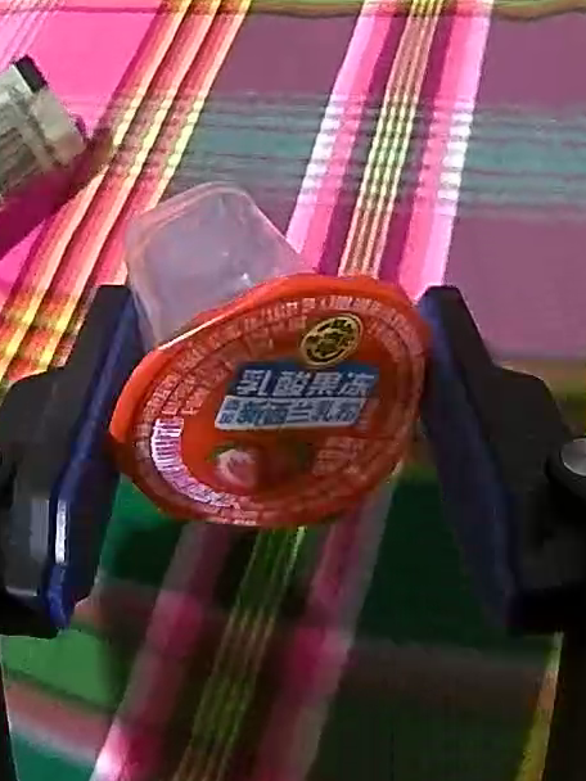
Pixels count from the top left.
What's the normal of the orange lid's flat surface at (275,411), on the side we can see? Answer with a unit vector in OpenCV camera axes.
[0.30, 0.65, -0.70]
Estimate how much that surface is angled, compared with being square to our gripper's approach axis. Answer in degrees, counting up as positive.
-8
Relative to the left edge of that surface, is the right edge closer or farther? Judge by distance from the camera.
farther
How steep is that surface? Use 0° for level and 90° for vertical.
70°
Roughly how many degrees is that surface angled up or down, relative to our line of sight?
44° down
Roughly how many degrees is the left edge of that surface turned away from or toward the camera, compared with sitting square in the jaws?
16° toward
